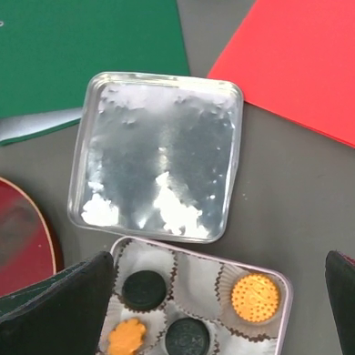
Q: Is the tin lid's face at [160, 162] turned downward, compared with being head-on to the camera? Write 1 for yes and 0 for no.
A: 0
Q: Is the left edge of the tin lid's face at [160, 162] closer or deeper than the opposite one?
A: Deeper.
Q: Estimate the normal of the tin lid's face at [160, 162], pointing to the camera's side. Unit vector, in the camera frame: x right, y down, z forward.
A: [-0.26, -0.20, -0.94]
